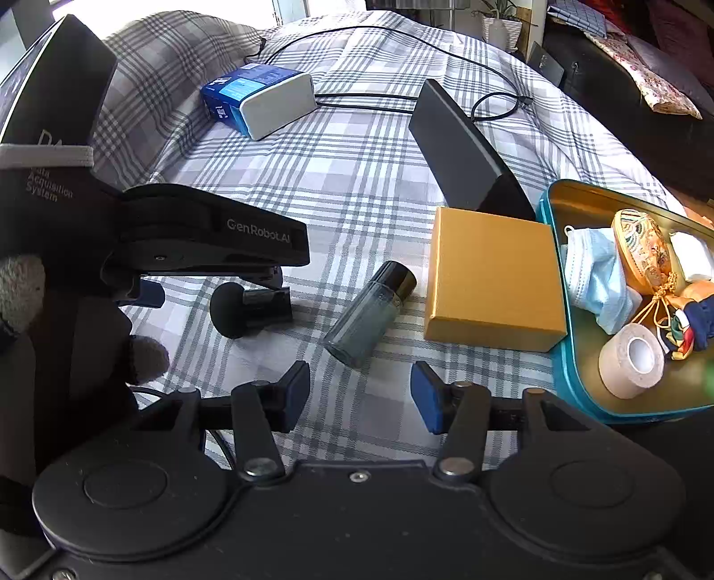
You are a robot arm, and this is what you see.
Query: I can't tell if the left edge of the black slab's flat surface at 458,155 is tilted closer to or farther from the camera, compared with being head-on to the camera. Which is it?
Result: farther from the camera
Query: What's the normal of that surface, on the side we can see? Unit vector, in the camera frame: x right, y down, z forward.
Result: [-0.97, 0.03, -0.23]
